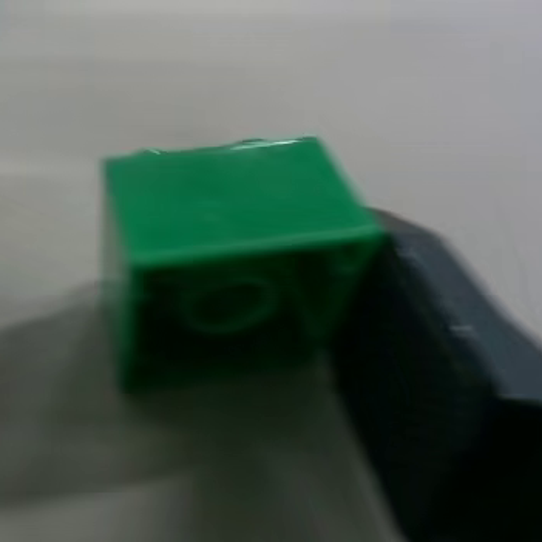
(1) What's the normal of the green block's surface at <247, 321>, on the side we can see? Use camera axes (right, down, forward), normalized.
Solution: (0.27, 0.78, -0.56)
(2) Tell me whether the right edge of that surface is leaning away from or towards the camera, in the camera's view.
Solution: away
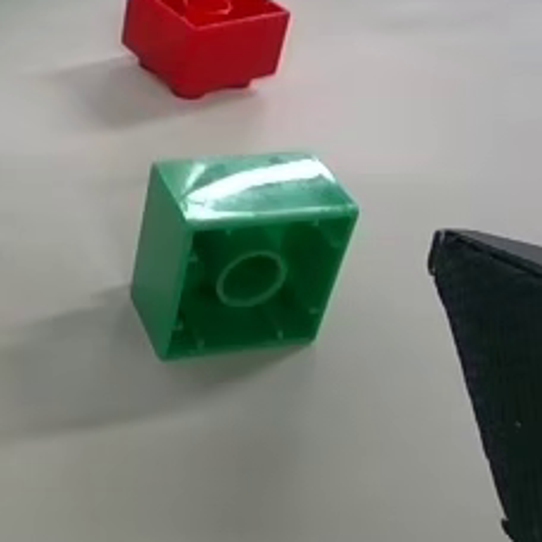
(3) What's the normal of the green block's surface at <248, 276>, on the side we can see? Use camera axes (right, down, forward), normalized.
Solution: (0.40, 0.64, -0.65)
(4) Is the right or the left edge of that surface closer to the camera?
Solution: left
